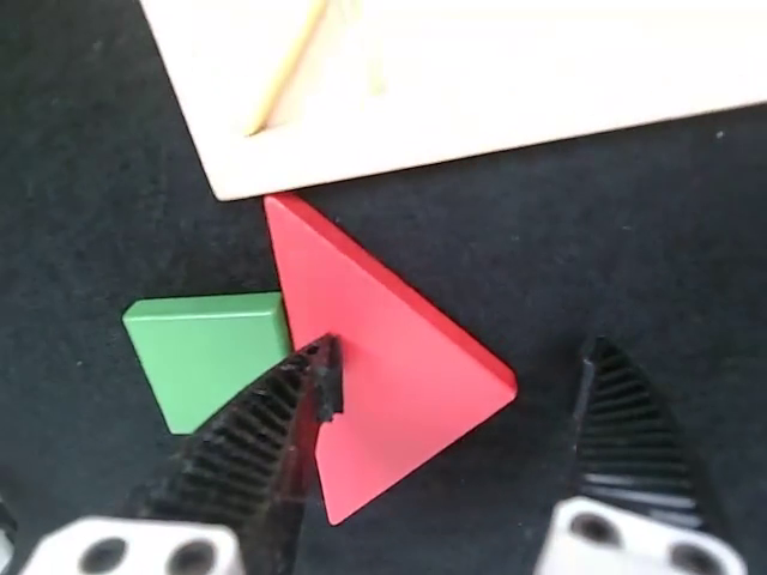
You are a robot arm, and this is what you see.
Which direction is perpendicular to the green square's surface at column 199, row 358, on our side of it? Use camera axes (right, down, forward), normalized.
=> (-0.08, 0.50, -0.86)
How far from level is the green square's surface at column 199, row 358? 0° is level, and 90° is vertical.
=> 1 deg
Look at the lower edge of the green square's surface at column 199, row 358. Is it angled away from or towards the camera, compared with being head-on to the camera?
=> Away from the camera
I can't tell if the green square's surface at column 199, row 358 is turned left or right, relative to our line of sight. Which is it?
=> Left
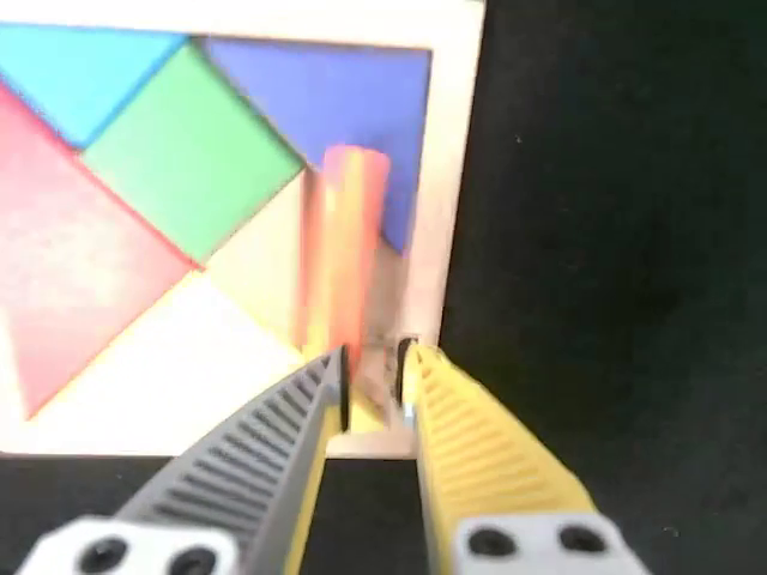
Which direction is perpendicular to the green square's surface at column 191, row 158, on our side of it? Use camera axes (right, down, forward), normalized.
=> (0.03, 0.39, -0.92)
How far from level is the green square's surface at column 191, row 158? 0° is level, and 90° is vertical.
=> 0 deg
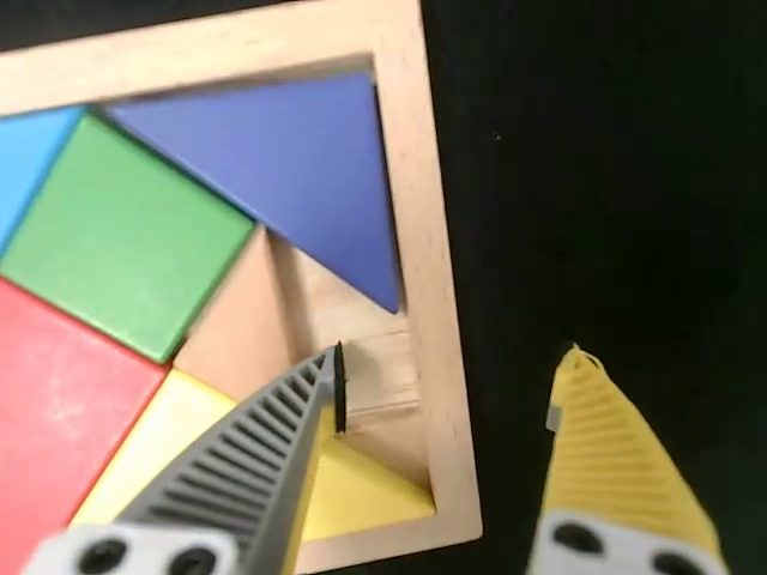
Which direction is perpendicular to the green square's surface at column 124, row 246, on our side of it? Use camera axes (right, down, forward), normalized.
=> (0.10, 0.26, -0.96)
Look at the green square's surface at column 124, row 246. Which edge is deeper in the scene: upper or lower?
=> The lower edge
